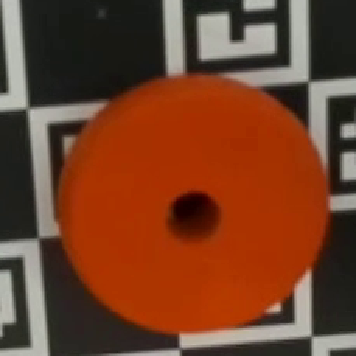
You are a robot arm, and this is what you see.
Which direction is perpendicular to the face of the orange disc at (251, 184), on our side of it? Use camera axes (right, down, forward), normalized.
[0.16, 0.28, -0.95]
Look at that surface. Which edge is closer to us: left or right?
Left
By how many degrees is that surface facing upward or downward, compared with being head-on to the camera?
17 degrees down
